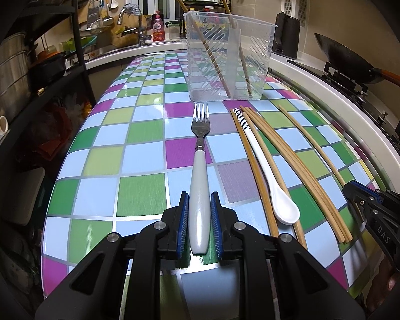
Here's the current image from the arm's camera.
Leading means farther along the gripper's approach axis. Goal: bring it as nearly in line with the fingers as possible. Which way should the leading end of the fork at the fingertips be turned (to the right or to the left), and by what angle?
turn it left by 1 degree

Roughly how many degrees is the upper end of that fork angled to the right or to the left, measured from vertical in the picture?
right by 1 degree

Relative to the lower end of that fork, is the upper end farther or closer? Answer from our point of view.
farther

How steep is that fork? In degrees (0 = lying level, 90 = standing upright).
5 degrees

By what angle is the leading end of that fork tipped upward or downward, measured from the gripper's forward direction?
up by 28 degrees

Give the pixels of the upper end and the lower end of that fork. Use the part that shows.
(x=201, y=103) and (x=198, y=255)

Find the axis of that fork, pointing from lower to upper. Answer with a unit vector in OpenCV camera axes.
[0.02, -0.69, 0.72]

